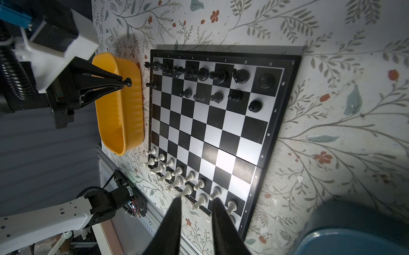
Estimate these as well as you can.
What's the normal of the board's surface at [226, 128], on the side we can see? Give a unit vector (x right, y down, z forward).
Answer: [-0.57, 0.19, -0.80]
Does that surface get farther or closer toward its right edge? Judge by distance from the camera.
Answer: Closer
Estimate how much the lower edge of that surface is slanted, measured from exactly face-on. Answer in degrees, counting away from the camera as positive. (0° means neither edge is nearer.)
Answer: 13
